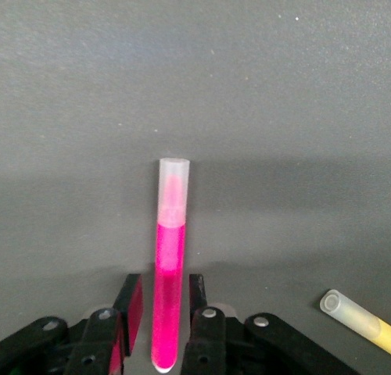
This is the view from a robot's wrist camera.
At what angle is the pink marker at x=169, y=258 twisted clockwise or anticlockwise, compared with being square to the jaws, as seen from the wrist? Clockwise by 5 deg.
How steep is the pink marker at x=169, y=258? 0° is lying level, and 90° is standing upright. 4 deg.
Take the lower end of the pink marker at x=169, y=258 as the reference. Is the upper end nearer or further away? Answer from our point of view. Nearer.
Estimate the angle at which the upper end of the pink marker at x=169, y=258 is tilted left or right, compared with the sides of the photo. Right by 3 deg.
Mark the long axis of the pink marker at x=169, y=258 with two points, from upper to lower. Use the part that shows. x=175, y=158 and x=163, y=373
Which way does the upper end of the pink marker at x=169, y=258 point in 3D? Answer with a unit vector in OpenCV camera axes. x=0.07, y=-0.98, z=-0.17
